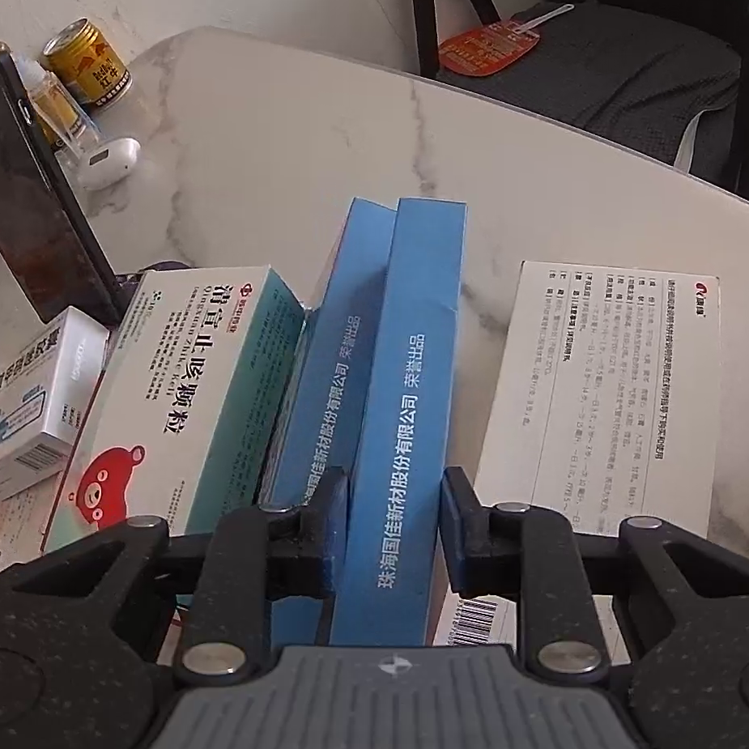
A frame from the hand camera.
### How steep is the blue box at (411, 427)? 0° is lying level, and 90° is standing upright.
0°

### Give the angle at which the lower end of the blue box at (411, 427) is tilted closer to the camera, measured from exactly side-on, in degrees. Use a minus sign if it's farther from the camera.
24

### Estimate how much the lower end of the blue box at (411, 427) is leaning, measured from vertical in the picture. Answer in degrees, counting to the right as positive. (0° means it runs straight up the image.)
-6

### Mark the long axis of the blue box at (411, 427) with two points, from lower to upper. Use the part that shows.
(387, 652) and (432, 200)

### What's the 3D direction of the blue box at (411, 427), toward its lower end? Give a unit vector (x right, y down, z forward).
[-0.12, 0.89, -0.43]

